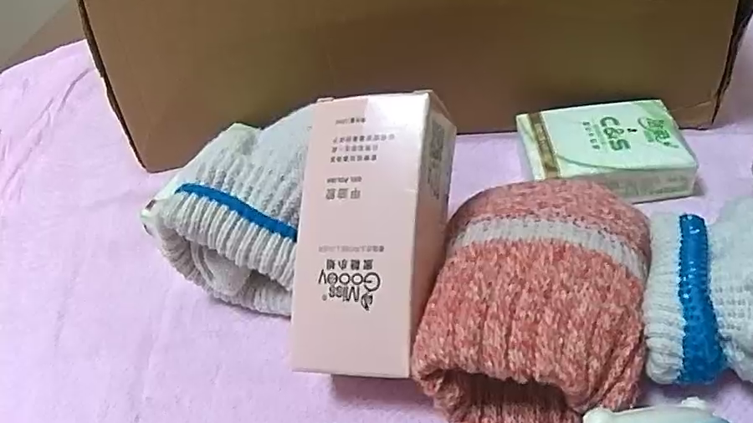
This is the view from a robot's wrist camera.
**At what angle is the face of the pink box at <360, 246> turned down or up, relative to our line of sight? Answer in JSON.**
{"direction": "up", "degrees": 9}

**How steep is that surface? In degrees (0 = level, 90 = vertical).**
37°

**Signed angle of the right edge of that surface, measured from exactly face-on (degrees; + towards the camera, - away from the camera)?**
26

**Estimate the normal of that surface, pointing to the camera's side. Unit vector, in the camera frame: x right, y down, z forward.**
[-0.41, -0.19, -0.89]

